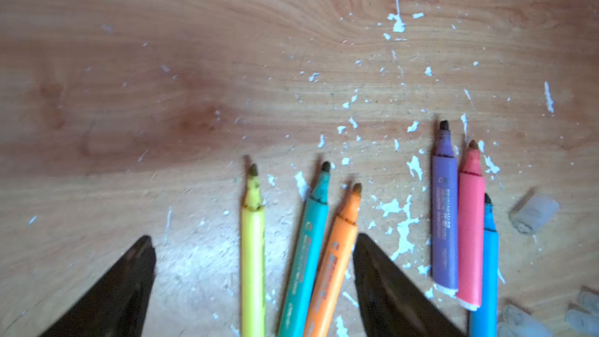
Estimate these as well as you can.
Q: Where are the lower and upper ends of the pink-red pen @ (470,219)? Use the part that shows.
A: (468,309) and (473,140)
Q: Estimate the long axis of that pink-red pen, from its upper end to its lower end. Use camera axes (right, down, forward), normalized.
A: [-0.09, 0.98, 0.16]
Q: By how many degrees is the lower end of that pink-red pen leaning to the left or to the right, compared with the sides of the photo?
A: 2° to the left
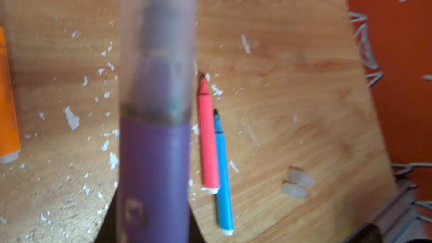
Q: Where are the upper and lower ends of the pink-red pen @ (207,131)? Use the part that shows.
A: (203,77) and (212,194)
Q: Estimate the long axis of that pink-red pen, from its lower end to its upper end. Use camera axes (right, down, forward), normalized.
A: [-0.06, -1.00, -0.04]
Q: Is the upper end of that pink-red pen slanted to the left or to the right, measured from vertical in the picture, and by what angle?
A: 5° to the left
